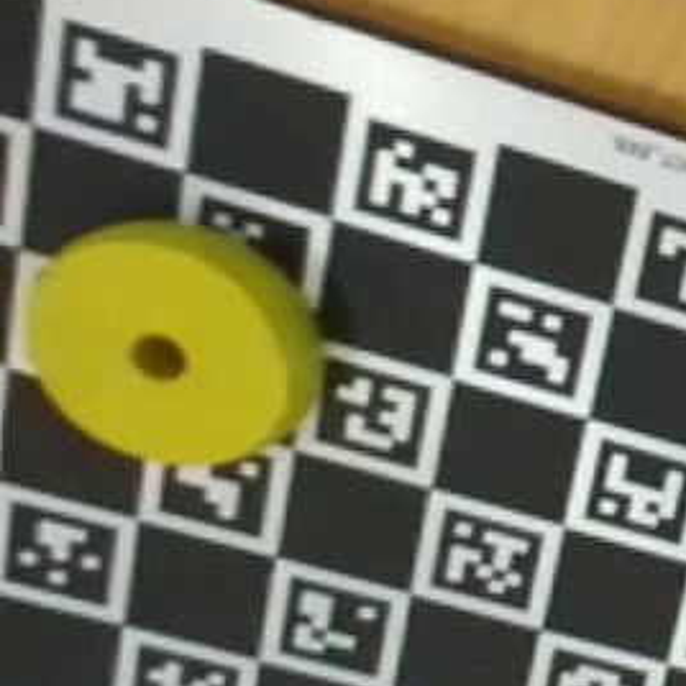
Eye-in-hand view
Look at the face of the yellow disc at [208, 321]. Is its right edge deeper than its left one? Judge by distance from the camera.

No.

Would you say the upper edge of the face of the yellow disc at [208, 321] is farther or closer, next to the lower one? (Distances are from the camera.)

Closer.

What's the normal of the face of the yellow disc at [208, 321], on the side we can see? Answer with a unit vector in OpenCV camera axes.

(-0.45, 0.36, -0.82)

